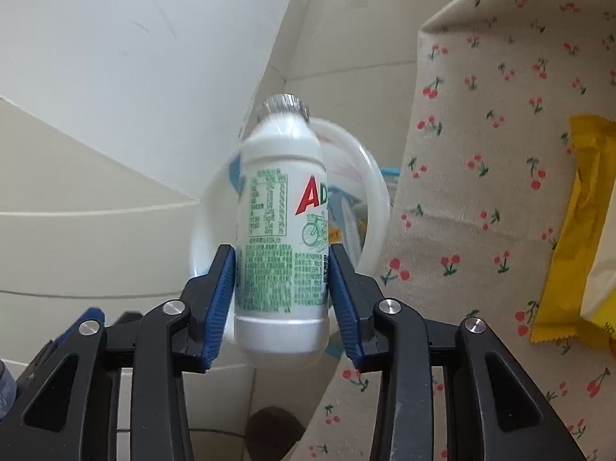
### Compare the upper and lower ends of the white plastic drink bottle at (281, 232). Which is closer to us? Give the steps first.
Ends: upper (280, 94); lower (282, 369)
Axis, lower to upper (right, down, forward): x=-0.03, y=-0.99, z=0.15
Result: Lower

